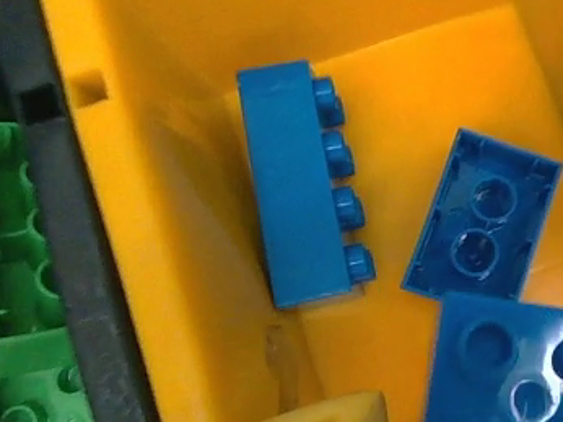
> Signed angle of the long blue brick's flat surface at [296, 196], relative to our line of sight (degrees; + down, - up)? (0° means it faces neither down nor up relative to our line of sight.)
-9
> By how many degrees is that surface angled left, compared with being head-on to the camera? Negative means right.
15
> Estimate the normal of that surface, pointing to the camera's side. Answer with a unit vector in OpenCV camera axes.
[-0.28, -0.13, -0.95]
